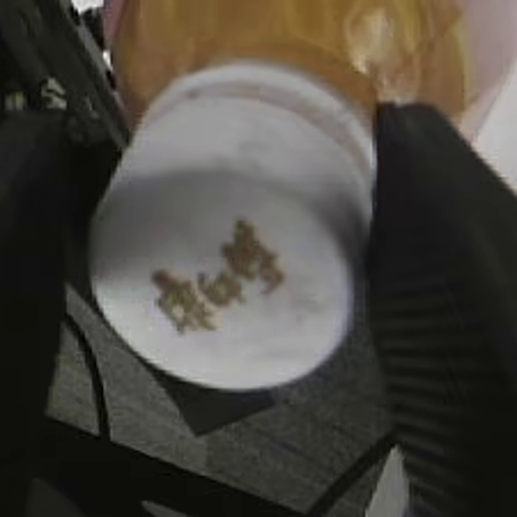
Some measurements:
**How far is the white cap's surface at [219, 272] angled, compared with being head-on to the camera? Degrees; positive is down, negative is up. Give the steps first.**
Normal (right, down, forward): [-0.15, 0.49, -0.86]
Result: 31

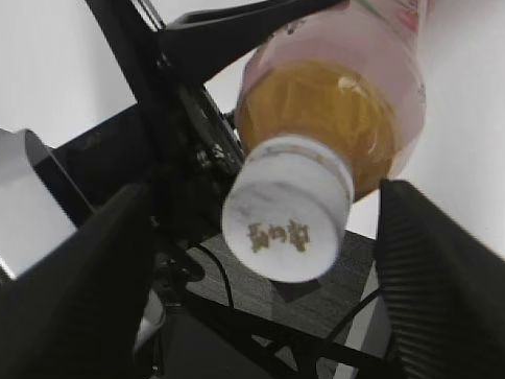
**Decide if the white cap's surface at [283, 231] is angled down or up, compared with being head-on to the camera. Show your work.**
Normal (right, down, forward): [-0.32, 0.41, -0.86]
Result: down

